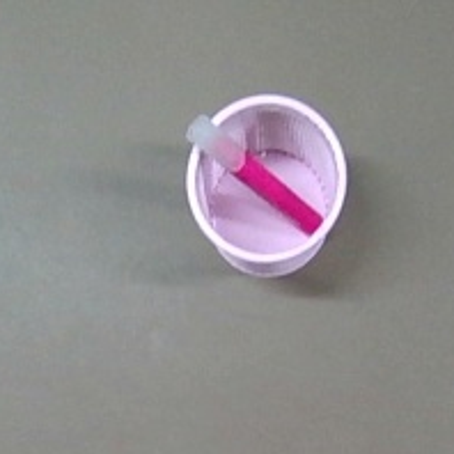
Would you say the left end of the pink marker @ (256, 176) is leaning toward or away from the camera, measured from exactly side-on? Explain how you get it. Ends: left (192, 123); right (318, 227)
Axis, right to left (right, down, forward): [-0.61, -0.41, -0.68]
Result: toward the camera
